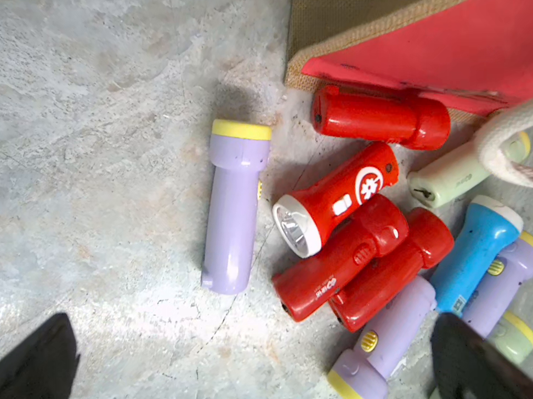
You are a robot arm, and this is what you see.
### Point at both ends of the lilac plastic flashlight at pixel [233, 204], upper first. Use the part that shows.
[244, 122] and [222, 293]

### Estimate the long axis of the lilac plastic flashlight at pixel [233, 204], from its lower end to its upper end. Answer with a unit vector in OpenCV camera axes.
[0.14, -0.94, -0.30]

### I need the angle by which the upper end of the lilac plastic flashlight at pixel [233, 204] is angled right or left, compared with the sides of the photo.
right by 7°

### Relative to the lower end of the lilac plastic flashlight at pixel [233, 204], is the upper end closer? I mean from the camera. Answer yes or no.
yes

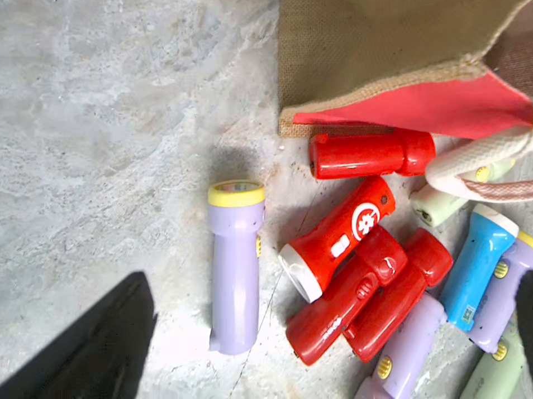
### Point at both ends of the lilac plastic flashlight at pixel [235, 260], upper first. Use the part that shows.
[236, 180] and [234, 355]

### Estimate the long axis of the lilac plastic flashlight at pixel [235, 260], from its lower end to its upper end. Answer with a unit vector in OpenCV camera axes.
[-0.01, -0.94, -0.35]

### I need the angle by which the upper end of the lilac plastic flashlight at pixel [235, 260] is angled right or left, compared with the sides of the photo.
right by 1°

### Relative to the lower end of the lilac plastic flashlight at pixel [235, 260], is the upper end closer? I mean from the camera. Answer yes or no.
yes

